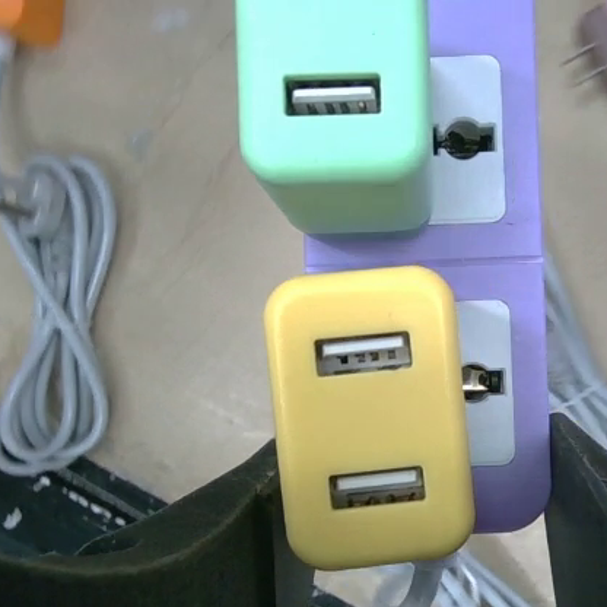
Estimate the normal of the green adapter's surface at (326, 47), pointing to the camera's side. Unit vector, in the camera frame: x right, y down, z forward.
(-0.11, -0.05, -0.99)
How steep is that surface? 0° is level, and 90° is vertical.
10°
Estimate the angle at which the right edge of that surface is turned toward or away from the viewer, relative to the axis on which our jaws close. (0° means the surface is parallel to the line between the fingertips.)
away from the viewer by 6°
